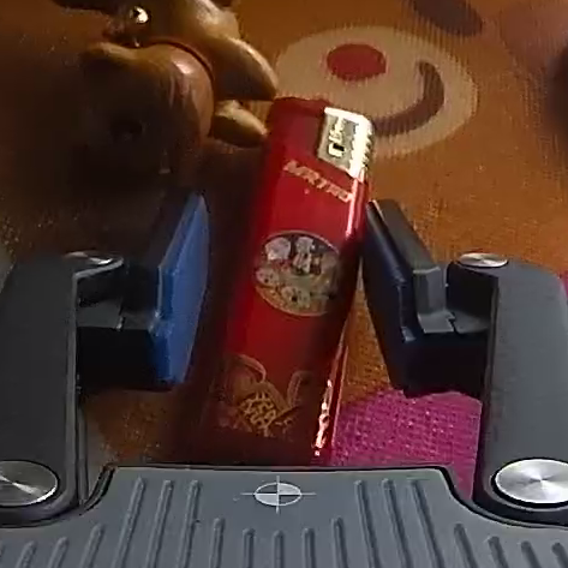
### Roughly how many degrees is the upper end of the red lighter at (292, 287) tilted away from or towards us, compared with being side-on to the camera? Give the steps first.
Ends: upper (320, 100); lower (263, 471)
Axis, lower to upper (right, down, forward): [0.14, -0.90, 0.42]
Result: 26° away

